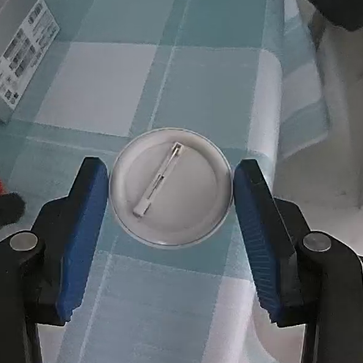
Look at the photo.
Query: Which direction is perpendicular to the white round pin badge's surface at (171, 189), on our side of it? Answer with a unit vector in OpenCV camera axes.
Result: x=0.04, y=-0.19, z=-0.98
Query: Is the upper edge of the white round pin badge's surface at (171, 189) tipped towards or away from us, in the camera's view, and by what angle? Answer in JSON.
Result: {"direction": "away", "degrees": 10}
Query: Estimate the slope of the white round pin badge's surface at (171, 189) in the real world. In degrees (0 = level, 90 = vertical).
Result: 17°
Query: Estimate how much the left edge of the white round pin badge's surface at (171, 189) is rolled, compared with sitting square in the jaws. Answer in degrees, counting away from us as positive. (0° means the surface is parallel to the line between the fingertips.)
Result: -1
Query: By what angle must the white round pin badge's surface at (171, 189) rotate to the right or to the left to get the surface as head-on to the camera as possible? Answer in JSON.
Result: {"turn": "left", "degrees": 1}
